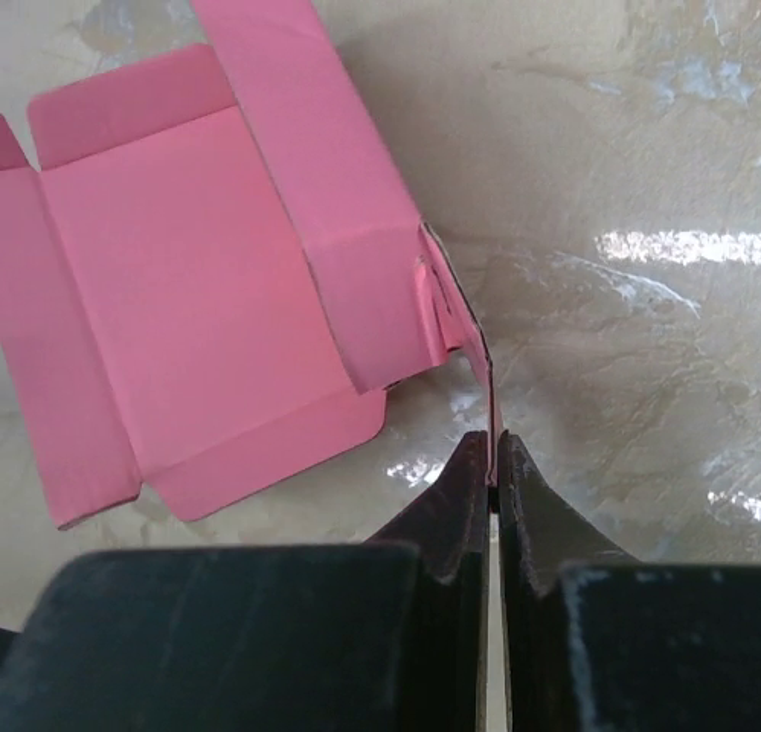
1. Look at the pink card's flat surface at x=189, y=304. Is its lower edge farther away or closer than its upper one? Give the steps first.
Normal (right, down, forward): [-0.15, -0.27, -0.95]
Result: Closer
